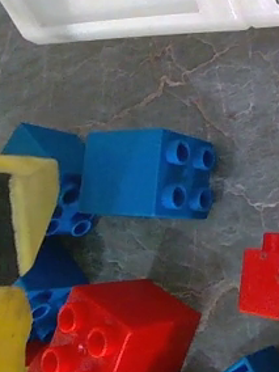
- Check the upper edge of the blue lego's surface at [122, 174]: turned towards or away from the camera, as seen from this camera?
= away from the camera
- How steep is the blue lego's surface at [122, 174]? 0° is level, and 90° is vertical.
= 1 degree
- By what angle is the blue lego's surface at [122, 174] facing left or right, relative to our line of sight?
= left by 45 degrees
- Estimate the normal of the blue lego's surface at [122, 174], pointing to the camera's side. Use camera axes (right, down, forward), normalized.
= (-0.69, -0.11, -0.72)
